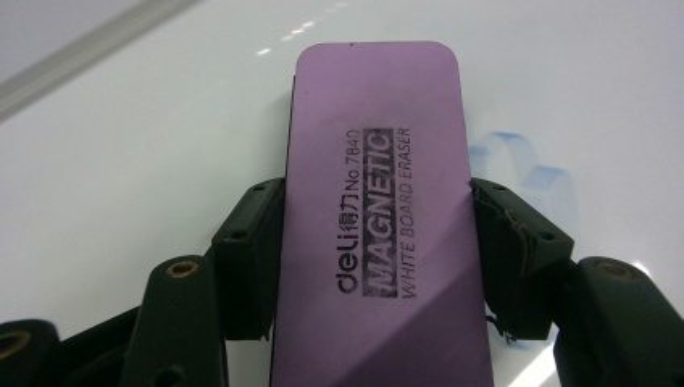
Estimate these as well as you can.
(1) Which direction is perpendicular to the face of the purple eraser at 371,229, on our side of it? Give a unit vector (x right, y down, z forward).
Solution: (-0.05, -0.30, -0.95)
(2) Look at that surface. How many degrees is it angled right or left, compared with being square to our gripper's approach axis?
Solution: left by 3°
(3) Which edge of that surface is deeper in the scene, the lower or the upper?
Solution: upper
